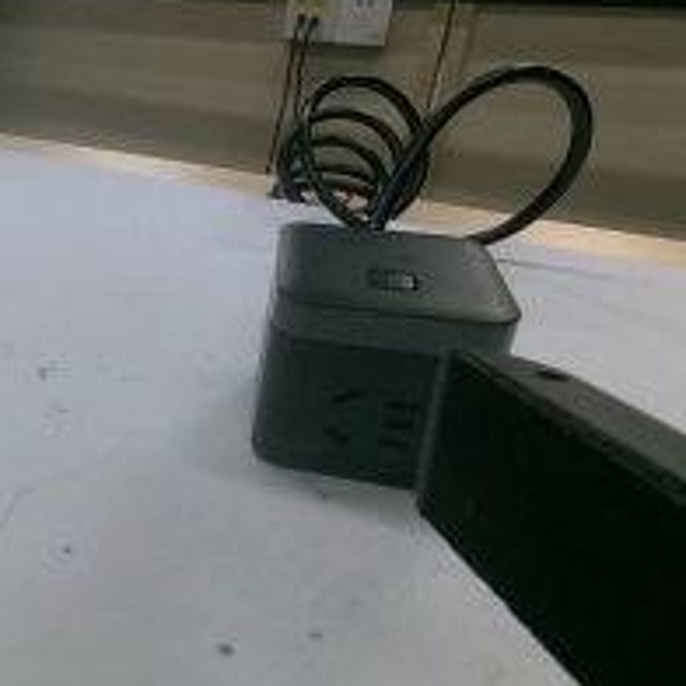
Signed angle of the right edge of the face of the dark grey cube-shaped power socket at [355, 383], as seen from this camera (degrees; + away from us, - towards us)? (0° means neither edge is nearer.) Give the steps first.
Normal (right, down, forward): [0.03, 0.49, -0.87]
Result: 2

